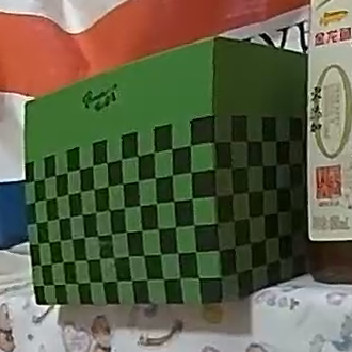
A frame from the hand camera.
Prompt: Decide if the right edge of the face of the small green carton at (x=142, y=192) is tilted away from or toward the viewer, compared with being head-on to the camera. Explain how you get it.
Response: Normal (right, down, forward): [-0.69, 0.05, -0.72]
Result: Toward.

